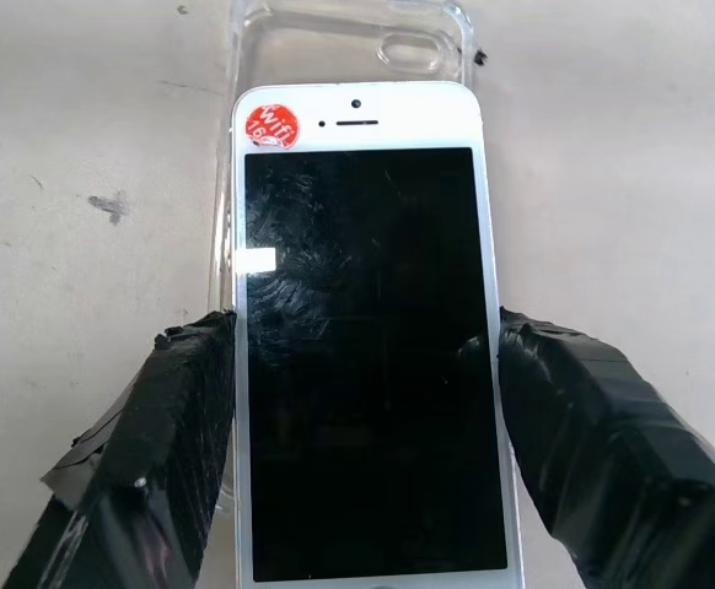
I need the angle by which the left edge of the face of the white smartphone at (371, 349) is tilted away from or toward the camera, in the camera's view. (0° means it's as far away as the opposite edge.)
7 degrees toward.

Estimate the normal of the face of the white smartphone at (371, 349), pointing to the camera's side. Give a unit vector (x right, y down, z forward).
(0.09, -0.16, -0.98)

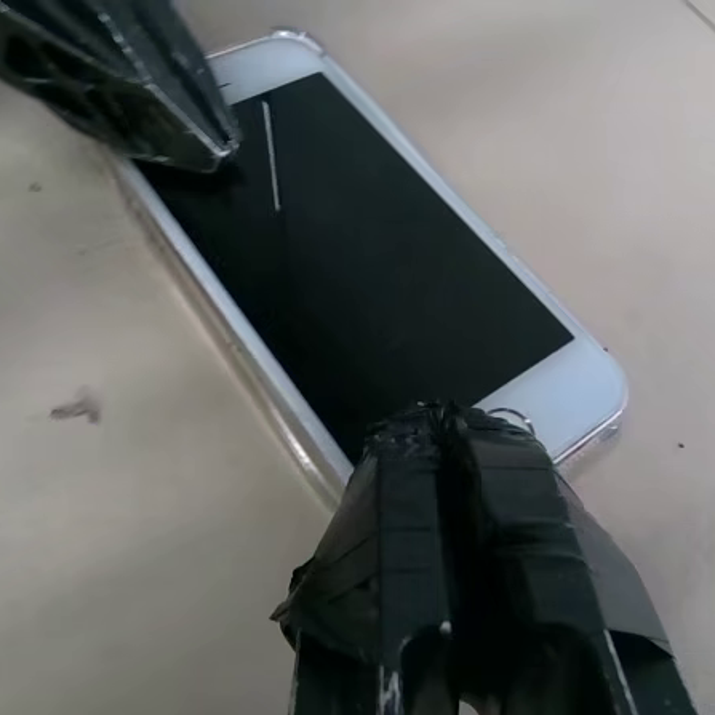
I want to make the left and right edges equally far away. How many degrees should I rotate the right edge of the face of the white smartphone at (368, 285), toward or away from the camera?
Turn it 7 degrees toward the camera.

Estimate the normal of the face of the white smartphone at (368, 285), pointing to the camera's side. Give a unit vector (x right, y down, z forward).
(0.09, -0.44, -0.89)

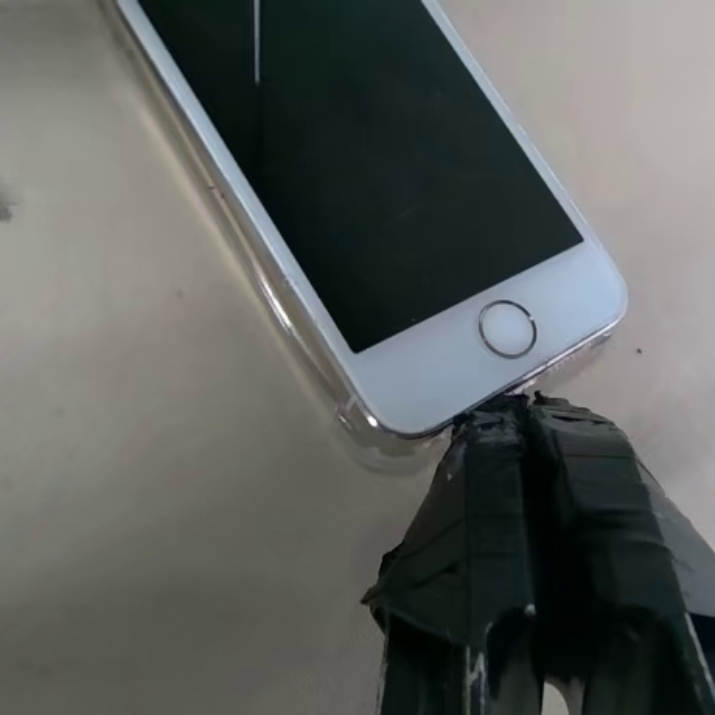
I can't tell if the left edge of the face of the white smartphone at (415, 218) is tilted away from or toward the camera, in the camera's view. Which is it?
Toward.

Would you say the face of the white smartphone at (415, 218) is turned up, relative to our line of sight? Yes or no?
Yes.

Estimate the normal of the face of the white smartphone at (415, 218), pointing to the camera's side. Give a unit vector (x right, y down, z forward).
(0.19, -0.29, -0.94)

